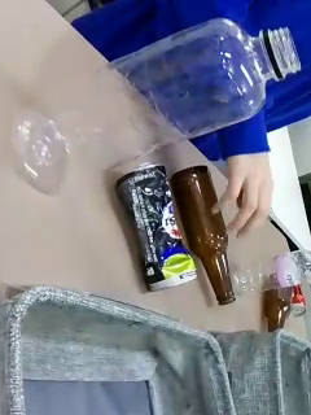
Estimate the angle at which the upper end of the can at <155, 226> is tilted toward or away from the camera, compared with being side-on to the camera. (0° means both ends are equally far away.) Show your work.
Ends: upper <137, 166>; lower <174, 286>
Axis, lower to upper (right, down, forward): (-0.29, -0.95, 0.08)
Result: 2° away.
